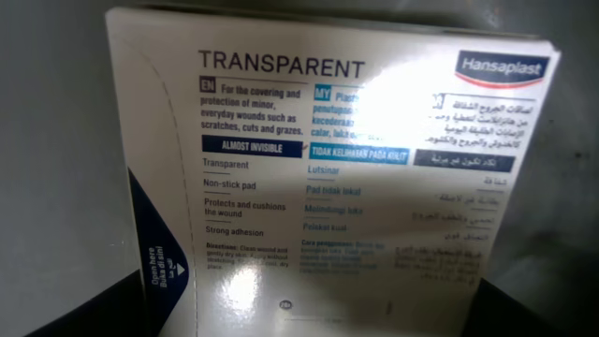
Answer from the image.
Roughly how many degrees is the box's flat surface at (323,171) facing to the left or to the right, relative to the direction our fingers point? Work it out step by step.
Normal (right, down, forward): x=-0.01, y=0.32, z=-0.95
Fingers: x=0.01, y=-0.44, z=0.90
Result: 0°
